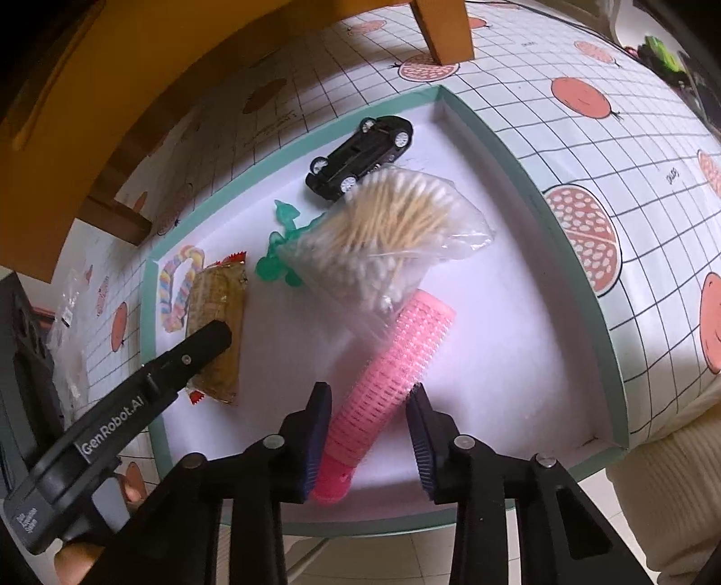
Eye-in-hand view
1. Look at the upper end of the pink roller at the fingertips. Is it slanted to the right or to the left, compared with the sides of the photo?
Right
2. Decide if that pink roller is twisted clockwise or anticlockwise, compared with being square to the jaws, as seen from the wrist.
Clockwise
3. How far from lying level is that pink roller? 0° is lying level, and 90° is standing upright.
3°
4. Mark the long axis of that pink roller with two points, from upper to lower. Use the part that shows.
[435, 297] and [311, 497]
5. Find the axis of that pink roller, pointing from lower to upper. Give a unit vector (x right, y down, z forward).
x=0.51, y=-0.85, z=0.13
